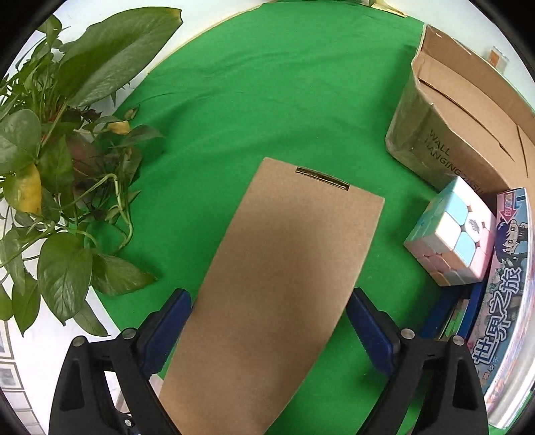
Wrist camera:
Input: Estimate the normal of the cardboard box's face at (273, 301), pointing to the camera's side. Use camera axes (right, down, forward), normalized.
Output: (-0.17, -0.25, -0.95)
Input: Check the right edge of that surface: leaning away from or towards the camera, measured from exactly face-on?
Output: towards the camera
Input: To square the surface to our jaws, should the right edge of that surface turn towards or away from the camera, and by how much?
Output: turn it away from the camera by 10 degrees
